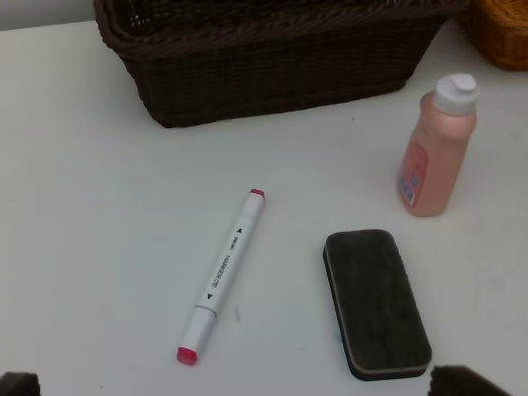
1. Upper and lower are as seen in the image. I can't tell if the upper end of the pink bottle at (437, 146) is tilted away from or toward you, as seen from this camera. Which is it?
Toward me.
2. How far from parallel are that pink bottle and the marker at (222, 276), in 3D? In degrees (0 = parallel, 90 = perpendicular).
88°.
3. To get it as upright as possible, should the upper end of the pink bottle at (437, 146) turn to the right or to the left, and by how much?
Turn it 4° to the right.
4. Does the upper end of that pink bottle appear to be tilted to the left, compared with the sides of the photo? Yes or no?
No.
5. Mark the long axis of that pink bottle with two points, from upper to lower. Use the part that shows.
(457, 72) and (418, 215)
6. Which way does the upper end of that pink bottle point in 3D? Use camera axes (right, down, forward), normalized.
[-0.02, -0.69, -0.72]
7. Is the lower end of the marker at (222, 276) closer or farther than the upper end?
Closer.
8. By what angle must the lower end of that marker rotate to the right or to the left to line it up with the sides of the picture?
Turn it 25° to the right.
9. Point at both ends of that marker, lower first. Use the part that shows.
(182, 362) and (261, 190)
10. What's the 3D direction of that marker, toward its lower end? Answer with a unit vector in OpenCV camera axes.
[-0.32, 0.71, -0.63]
